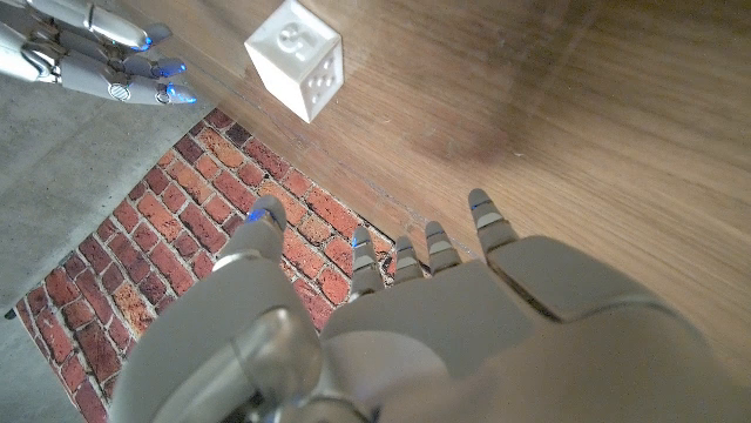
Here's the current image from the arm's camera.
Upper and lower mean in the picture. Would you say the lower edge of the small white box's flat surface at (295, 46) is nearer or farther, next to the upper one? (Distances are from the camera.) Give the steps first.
Normal (right, down, forward): x=0.01, y=-0.10, z=-1.00
Result: Nearer
